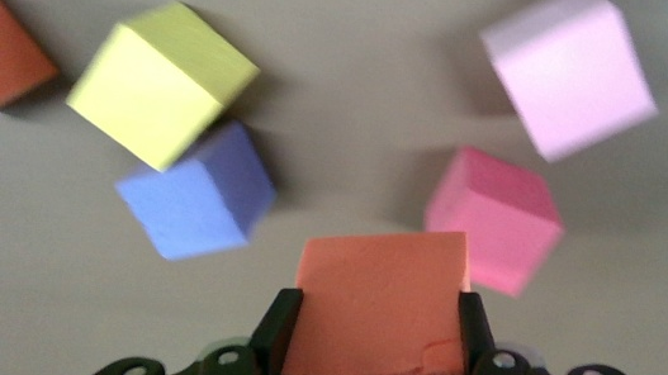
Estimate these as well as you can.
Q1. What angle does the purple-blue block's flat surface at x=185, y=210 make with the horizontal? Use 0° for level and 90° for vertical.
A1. 1 deg

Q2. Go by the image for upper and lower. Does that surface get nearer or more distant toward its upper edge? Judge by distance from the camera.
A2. Nearer

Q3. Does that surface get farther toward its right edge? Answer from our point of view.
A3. Nope

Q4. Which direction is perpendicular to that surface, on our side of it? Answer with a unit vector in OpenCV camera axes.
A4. x=-0.19, y=0.51, z=-0.84

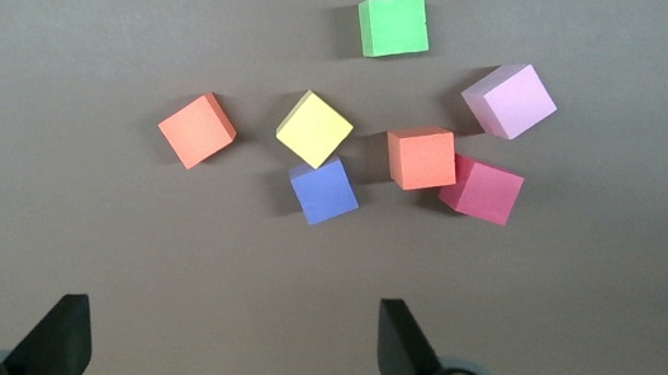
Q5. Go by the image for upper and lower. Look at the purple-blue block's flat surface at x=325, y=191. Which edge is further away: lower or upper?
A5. Lower

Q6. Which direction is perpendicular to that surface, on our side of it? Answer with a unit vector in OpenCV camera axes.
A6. x=0.12, y=0.25, z=-0.96

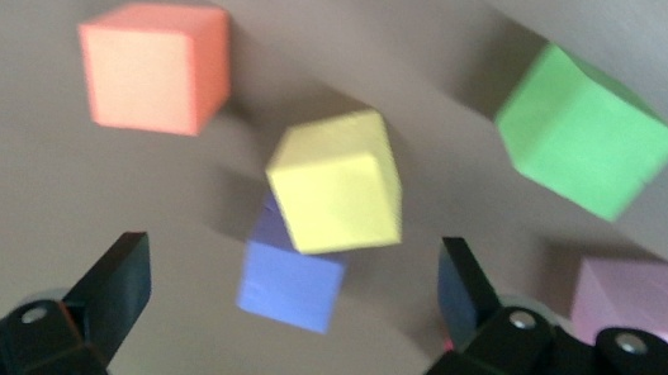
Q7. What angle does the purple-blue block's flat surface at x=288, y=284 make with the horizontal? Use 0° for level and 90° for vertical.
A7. 1 deg

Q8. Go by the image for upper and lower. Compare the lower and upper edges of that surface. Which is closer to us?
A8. Upper

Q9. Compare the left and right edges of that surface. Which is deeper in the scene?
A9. Left

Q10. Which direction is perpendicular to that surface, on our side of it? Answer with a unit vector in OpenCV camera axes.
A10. x=-0.12, y=0.54, z=-0.84

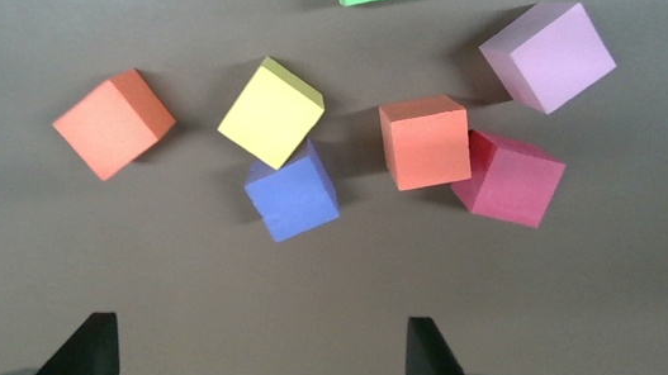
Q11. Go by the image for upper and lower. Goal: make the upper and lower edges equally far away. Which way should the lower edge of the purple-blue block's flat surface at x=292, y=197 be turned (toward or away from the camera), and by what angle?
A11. Turn it toward the camera by 23 deg

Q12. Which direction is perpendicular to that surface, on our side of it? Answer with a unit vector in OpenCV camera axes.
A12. x=0.07, y=0.36, z=-0.93

